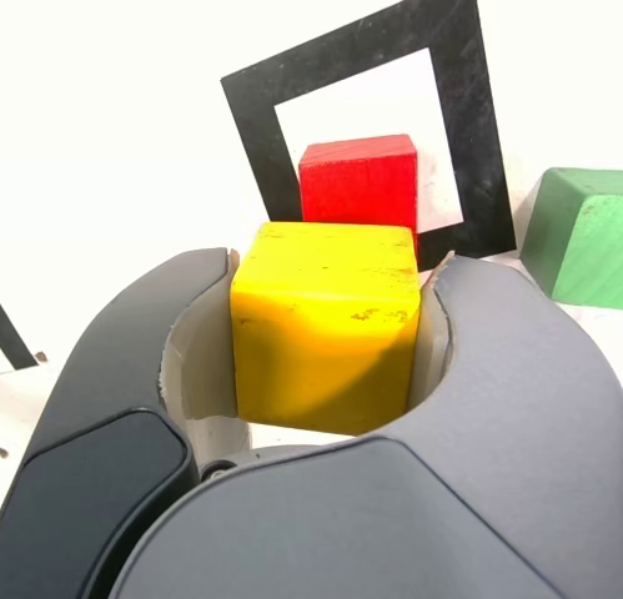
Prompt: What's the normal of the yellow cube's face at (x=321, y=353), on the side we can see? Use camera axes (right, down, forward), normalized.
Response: (-0.15, 0.45, -0.88)

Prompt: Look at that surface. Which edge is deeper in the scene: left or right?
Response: the left edge

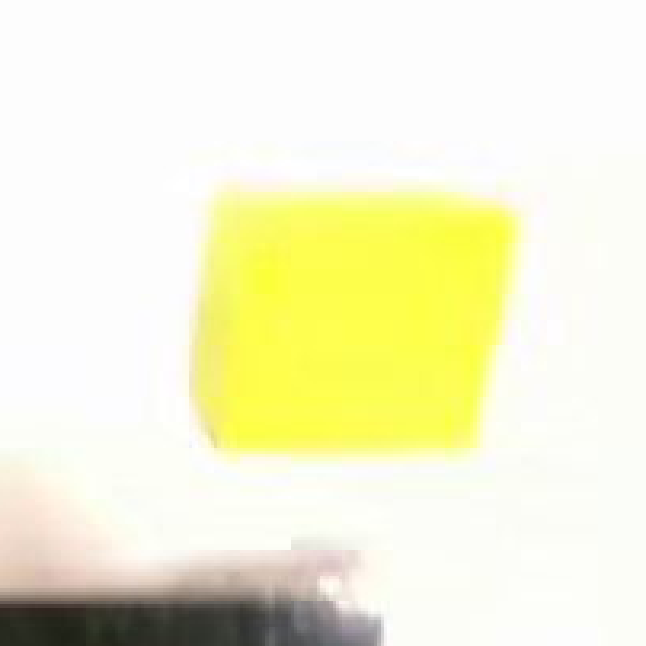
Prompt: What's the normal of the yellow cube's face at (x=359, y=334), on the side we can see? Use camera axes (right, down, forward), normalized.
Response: (0.19, 0.19, -0.96)

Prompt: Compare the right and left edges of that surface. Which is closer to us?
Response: the left edge

